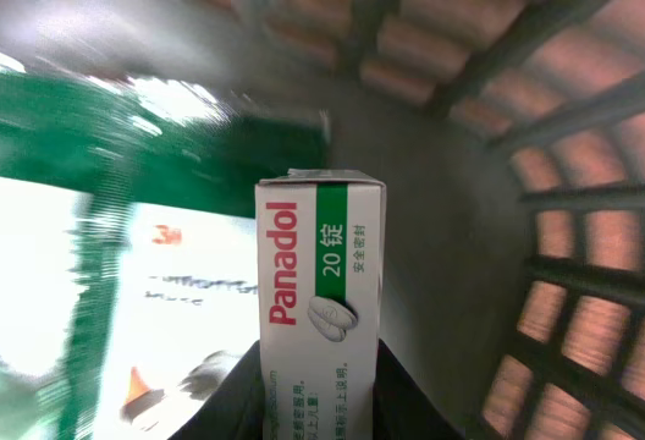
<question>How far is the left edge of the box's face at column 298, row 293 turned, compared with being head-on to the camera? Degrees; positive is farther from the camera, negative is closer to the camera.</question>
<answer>6</answer>
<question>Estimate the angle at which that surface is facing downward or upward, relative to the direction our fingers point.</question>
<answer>up by 16 deg</answer>
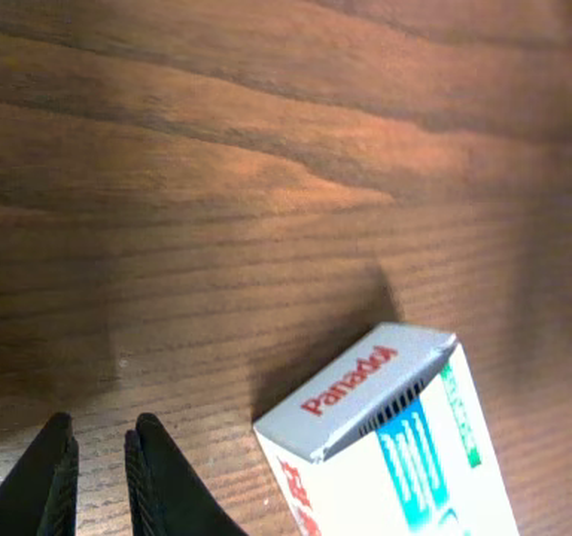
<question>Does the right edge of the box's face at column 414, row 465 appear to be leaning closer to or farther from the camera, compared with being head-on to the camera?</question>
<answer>farther</answer>
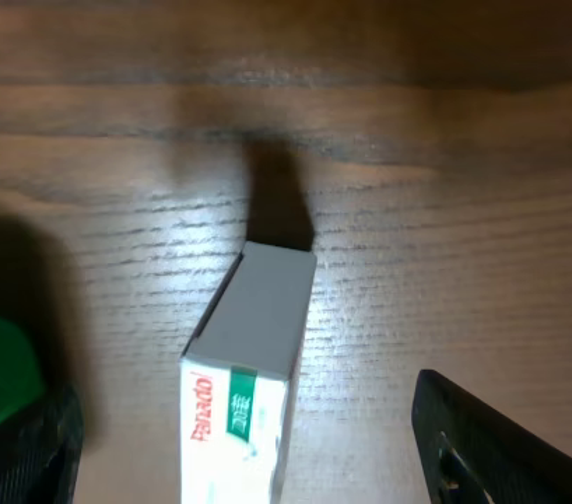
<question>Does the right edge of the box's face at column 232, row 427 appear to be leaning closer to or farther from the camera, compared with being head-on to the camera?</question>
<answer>closer</answer>
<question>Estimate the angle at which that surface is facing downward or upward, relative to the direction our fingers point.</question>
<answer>down by 3 deg</answer>
